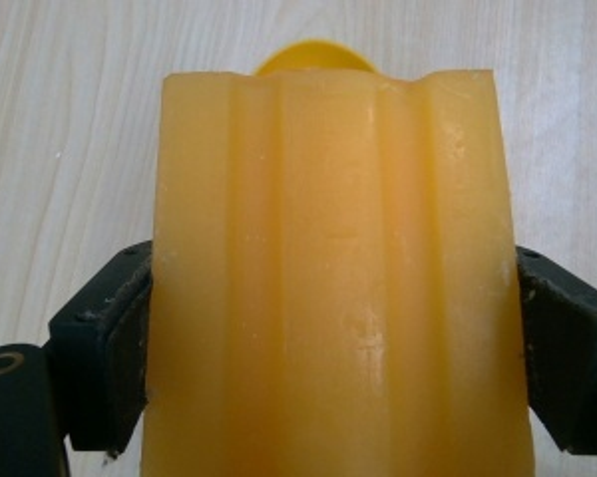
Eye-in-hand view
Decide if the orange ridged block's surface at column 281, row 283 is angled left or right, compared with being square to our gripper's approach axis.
Left
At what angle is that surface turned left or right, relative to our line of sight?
9 degrees left
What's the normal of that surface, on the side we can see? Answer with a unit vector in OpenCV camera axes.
x=-0.12, y=-0.15, z=-0.98
